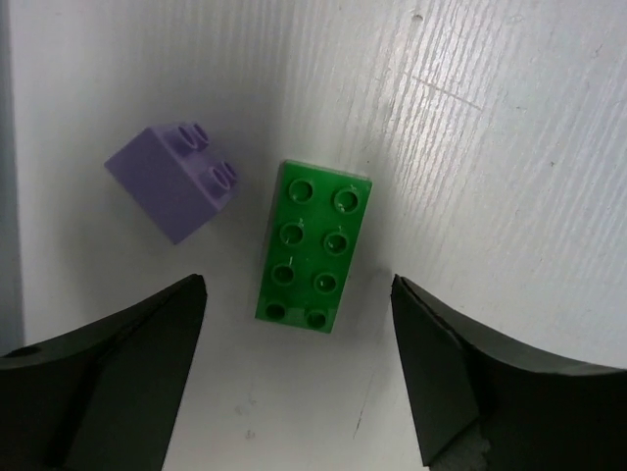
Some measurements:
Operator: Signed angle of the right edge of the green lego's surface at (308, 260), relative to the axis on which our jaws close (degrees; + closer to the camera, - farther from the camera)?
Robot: -1
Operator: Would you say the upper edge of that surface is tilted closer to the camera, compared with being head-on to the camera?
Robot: Yes.
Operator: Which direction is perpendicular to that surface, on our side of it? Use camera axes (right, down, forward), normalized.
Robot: [0.02, 0.29, -0.96]
